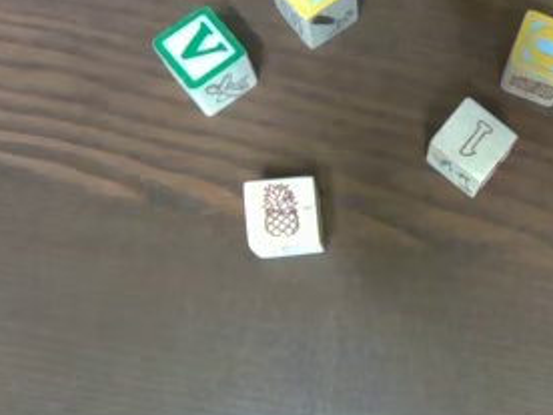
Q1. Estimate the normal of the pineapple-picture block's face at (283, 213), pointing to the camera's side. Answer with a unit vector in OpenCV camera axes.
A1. [-0.16, -0.21, -0.96]

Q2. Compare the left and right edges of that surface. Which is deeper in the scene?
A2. Left.

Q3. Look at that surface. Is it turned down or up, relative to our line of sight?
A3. Up.

